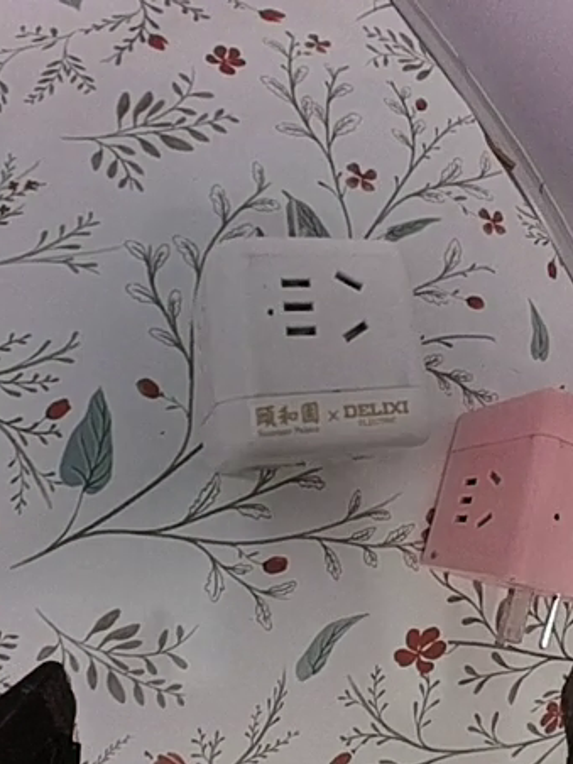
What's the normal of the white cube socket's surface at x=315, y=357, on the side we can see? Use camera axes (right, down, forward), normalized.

x=0.23, y=-0.21, z=-0.95

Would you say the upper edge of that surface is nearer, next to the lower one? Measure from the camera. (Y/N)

N

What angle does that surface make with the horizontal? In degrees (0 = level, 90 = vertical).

1 degree

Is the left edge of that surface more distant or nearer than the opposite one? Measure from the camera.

nearer

